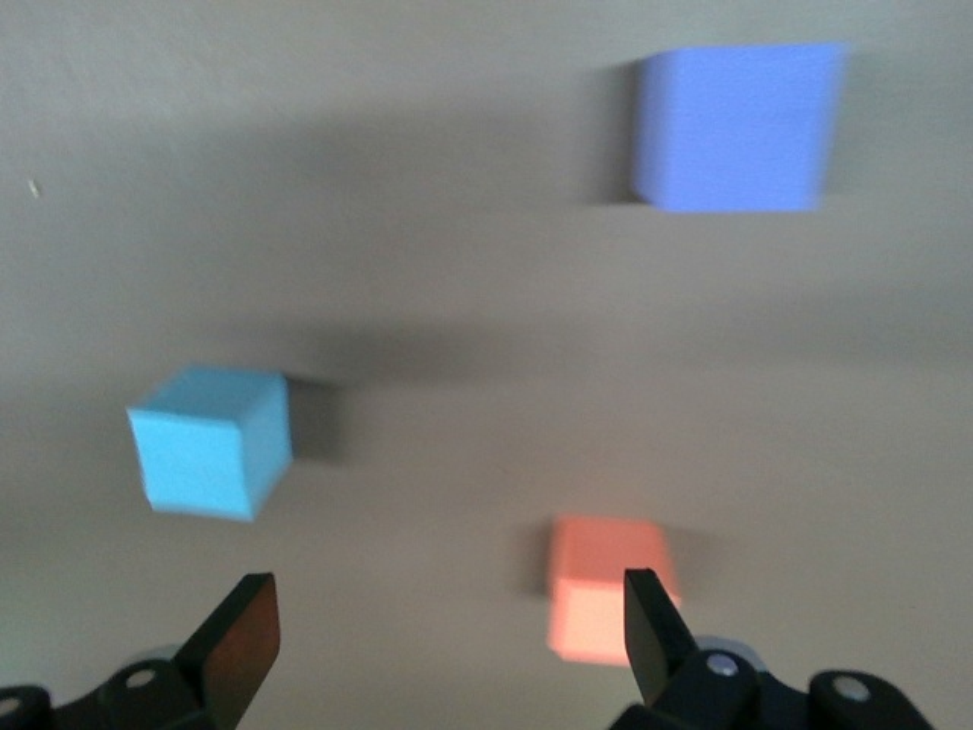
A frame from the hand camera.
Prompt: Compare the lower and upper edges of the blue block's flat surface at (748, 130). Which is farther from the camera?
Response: lower

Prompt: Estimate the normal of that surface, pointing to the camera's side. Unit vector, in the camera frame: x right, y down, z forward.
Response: [-0.07, 0.48, -0.87]

